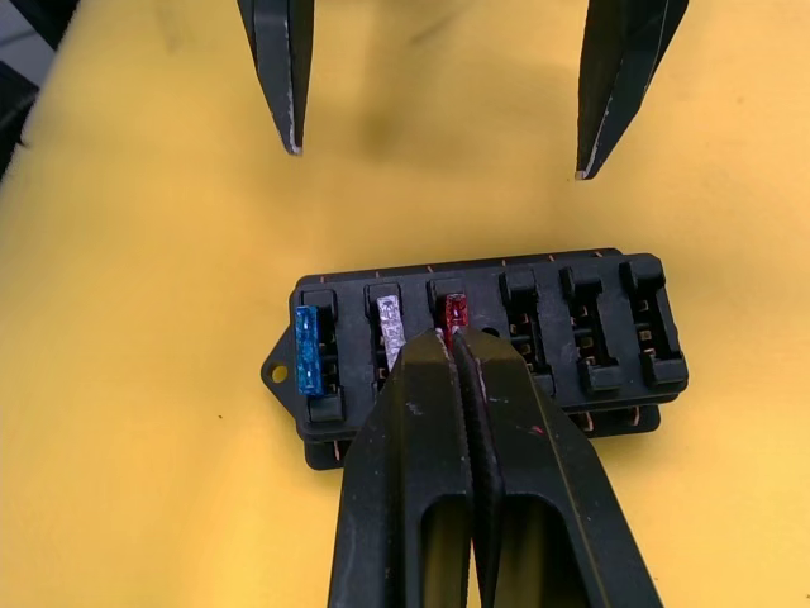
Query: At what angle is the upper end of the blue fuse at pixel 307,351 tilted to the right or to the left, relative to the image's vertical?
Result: Left by 4°.
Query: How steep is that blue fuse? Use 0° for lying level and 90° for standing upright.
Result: 0°.
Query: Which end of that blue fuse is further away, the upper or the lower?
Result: Upper.
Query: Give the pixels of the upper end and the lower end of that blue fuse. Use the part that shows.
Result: 305,306 and 310,397
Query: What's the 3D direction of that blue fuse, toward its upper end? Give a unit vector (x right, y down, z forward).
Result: (-0.11, -0.96, 0.27)
